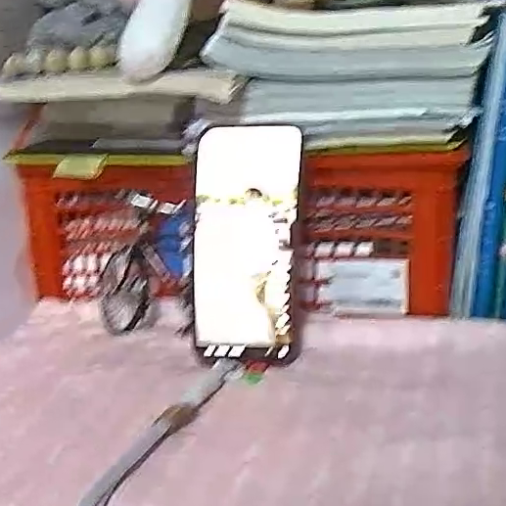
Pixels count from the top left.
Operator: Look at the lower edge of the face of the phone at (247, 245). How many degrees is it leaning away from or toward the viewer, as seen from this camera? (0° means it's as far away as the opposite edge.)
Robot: away from the viewer by 4 degrees
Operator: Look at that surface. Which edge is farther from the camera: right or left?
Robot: the left edge
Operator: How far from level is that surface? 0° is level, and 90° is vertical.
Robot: 76 degrees
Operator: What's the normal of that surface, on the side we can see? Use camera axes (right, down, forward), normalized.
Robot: (-0.27, 0.08, -0.96)
